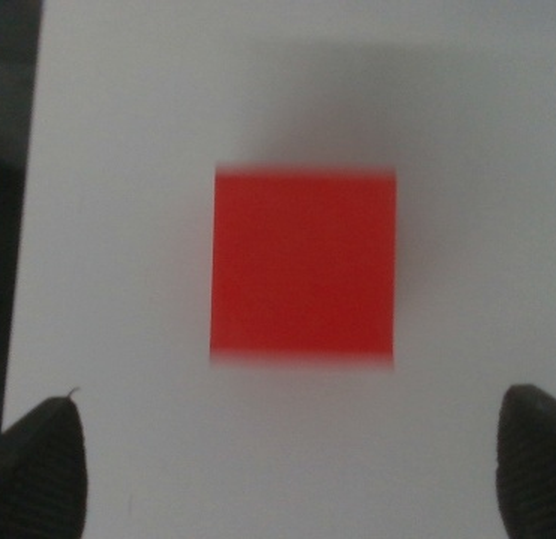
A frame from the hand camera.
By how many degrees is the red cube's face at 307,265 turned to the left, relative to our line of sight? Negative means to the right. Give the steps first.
Normal (right, down, forward): x=0.03, y=-0.02, z=-1.00
Result: -4
